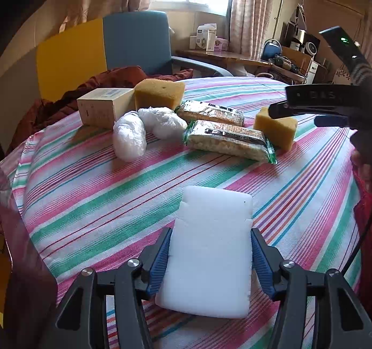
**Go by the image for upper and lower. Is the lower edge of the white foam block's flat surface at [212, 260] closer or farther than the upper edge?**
Closer.

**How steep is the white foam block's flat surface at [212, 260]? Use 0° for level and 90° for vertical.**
5°.

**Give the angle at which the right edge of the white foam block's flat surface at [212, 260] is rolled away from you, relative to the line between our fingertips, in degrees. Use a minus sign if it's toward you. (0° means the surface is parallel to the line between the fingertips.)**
1

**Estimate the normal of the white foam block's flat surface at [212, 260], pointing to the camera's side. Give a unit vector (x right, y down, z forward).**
(-0.08, -0.68, -0.73)

